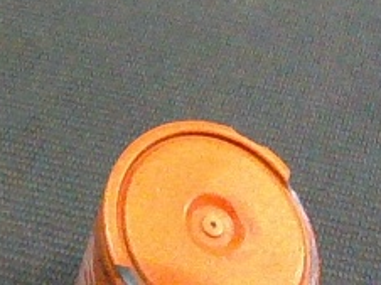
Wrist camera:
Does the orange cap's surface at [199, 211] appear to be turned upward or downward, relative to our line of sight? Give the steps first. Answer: Normal (right, down, forward): x=0.26, y=-0.44, z=-0.86
Result: Up
